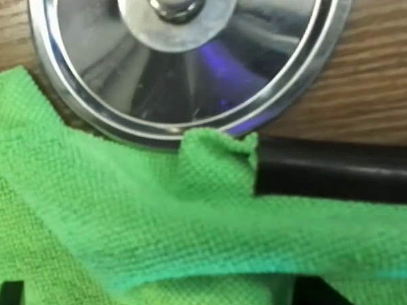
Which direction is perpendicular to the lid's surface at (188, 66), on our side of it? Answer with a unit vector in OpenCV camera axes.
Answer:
[0.01, 0.08, -1.00]
